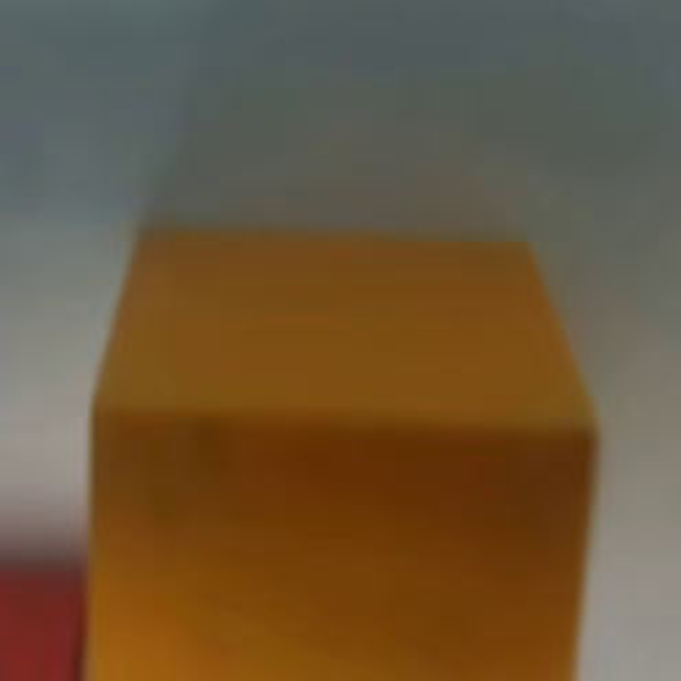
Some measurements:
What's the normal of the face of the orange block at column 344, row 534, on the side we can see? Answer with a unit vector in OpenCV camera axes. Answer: (0.00, 0.33, -0.94)
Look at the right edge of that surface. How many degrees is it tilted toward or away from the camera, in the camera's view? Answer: 0 deg
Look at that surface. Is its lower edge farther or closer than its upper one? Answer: farther
